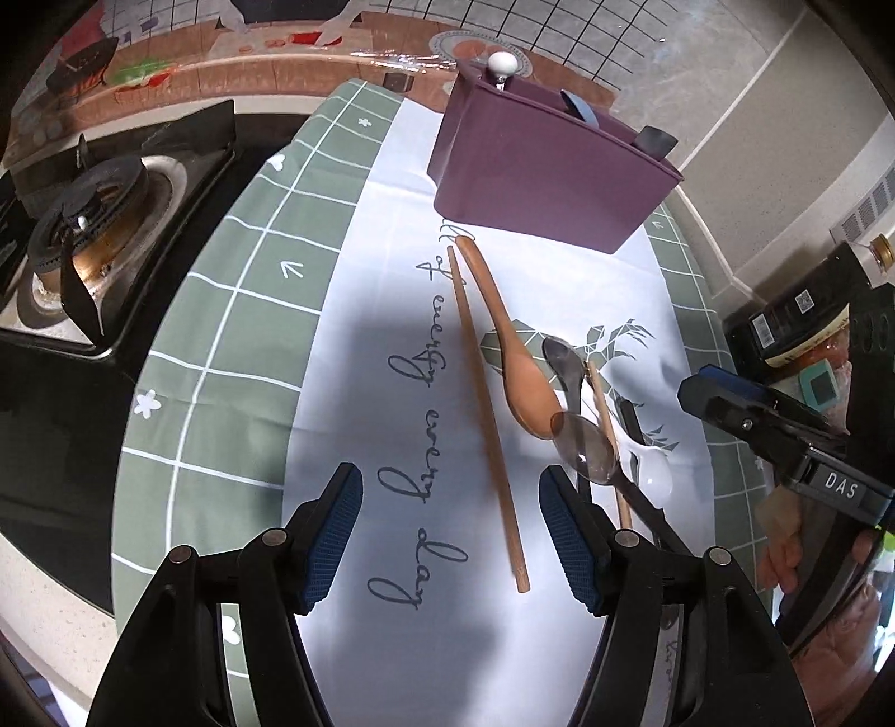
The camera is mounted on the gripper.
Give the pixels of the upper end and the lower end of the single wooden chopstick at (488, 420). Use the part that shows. (448, 247) and (522, 593)
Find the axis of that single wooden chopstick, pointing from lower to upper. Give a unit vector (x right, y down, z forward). (-0.17, -0.89, 0.41)
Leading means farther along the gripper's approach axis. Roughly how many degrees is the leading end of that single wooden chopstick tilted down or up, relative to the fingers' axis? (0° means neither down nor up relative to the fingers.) 52° up
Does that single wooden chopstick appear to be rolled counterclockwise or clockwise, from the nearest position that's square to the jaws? counterclockwise
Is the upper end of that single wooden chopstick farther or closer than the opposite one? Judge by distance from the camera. farther
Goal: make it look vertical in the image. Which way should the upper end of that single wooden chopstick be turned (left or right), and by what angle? turn it 12° right
